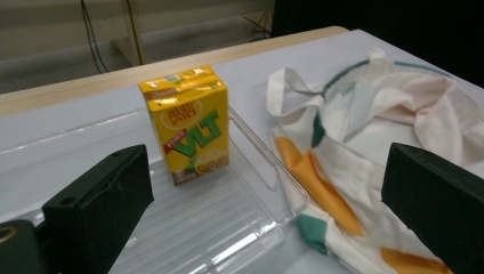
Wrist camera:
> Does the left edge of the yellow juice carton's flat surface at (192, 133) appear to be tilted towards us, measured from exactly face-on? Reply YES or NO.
YES
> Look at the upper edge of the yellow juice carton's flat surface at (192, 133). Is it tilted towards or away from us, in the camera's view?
towards
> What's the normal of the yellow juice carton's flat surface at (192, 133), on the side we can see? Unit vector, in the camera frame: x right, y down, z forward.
x=0.47, y=0.65, z=-0.60
